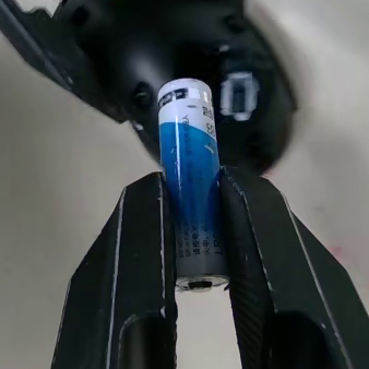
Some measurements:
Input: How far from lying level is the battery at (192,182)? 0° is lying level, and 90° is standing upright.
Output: 23 deg
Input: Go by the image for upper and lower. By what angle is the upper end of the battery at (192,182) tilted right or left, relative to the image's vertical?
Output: left by 6 deg
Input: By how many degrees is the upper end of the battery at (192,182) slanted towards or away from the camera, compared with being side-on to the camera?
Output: away by 36 deg
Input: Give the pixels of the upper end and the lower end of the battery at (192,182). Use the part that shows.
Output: (181,78) and (202,290)
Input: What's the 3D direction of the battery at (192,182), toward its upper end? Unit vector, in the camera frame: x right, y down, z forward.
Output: [-0.07, -0.83, 0.56]
